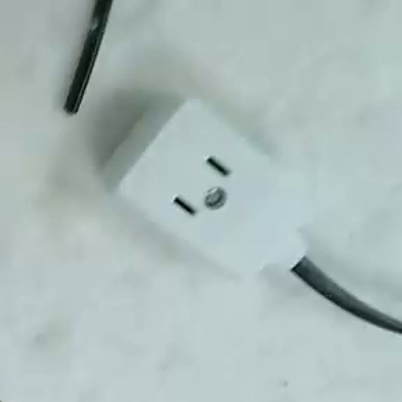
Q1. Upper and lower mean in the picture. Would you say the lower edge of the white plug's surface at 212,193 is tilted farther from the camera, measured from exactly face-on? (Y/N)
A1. Y

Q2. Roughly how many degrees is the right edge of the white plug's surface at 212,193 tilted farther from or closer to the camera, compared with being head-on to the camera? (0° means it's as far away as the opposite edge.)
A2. 20 degrees farther from the camera

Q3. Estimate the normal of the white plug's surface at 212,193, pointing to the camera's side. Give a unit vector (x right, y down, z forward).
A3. x=0.32, y=0.18, z=-0.93

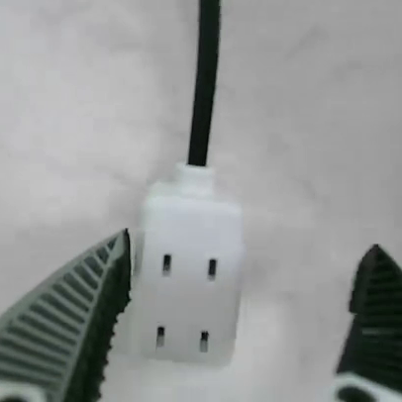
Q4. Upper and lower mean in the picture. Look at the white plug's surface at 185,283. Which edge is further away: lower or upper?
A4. the lower edge

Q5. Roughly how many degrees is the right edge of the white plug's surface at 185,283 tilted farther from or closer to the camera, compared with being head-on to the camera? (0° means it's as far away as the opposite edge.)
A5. 2 degrees closer to the camera

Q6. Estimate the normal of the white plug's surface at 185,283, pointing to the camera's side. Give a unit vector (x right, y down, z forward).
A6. x=0.00, y=0.18, z=-0.98

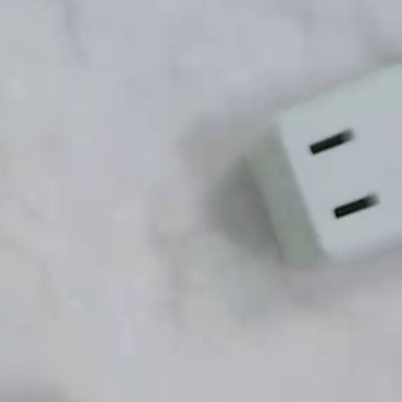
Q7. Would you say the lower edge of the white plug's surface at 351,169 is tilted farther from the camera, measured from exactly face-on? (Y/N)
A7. N

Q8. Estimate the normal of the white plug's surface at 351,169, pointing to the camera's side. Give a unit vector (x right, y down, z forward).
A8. x=0.00, y=-0.20, z=-0.98

